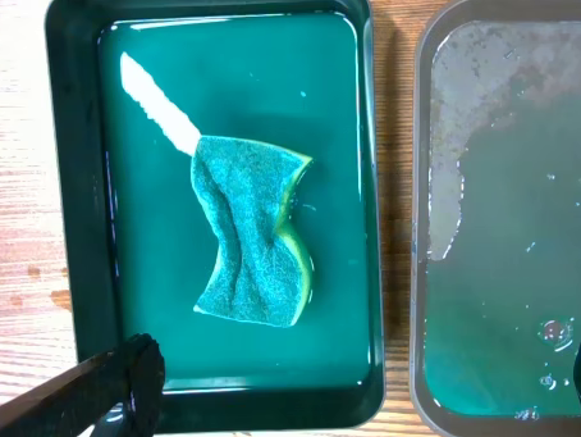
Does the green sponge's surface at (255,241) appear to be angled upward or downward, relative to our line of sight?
downward

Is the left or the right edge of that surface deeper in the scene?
the left edge

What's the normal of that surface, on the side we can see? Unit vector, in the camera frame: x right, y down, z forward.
[-0.18, 0.10, -0.98]

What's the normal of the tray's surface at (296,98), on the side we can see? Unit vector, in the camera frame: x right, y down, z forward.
[-0.18, 0.11, -0.98]

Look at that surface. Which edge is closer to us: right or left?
the right edge

